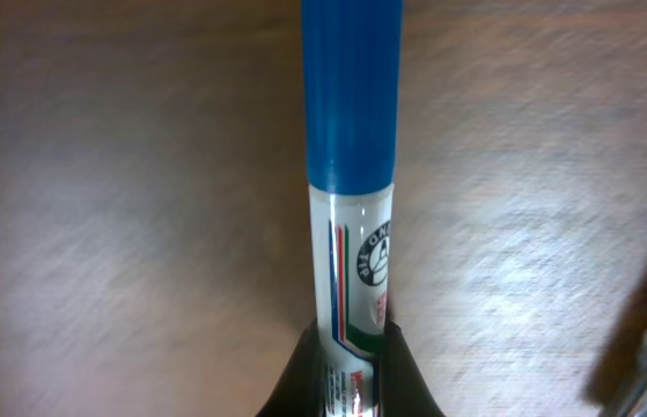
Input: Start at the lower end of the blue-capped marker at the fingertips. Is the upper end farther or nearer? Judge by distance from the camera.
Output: nearer
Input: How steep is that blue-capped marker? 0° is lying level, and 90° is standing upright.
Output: 9°
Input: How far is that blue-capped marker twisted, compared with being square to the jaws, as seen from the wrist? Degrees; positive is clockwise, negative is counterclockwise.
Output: 0
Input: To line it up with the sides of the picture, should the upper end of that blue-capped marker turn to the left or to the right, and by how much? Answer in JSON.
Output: {"turn": "none", "degrees": 0}
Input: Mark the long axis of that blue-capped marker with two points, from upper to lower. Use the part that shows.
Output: [349, 0] and [351, 416]
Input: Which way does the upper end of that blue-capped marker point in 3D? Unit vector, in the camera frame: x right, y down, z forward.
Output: x=-0.03, y=-0.92, z=-0.38
